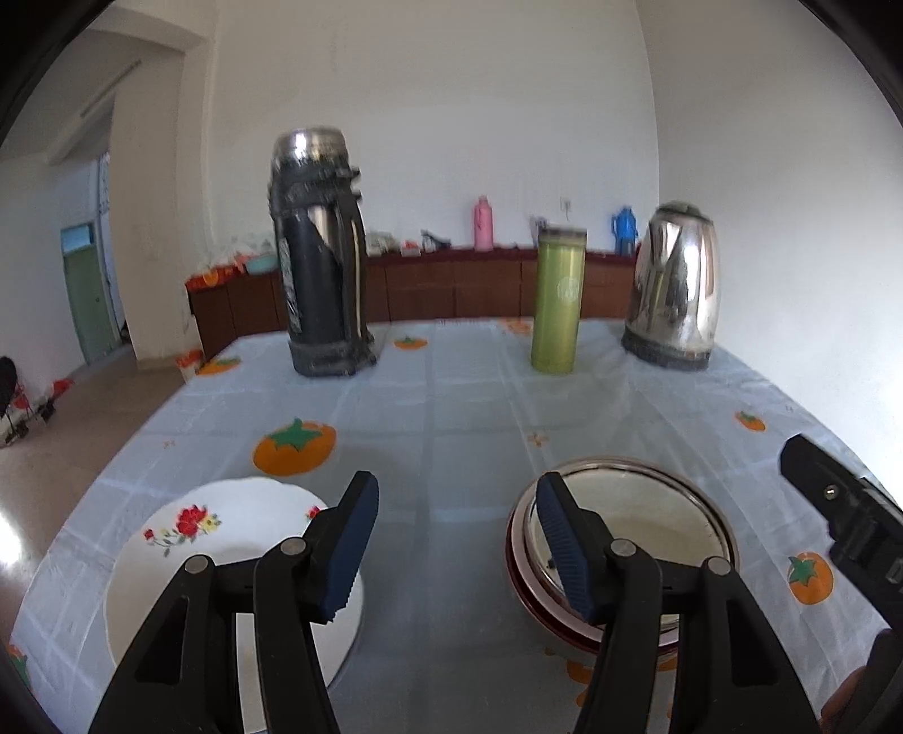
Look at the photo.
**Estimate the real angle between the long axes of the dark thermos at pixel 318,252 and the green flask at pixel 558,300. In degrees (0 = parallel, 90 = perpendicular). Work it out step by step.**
Ends: lower 333,379; upper 315,126
Axis, upper to lower (right, down, forward): [0.01, 0.92, 0.40]
Other ends: upper 564,227; lower 548,374
Other axis, lower to upper: [0.01, -0.92, -0.40]
Result: 1 deg.

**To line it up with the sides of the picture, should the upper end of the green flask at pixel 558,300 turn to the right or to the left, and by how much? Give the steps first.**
Ends: upper 564,227; lower 548,374
Result: Turn it left by 6 deg.

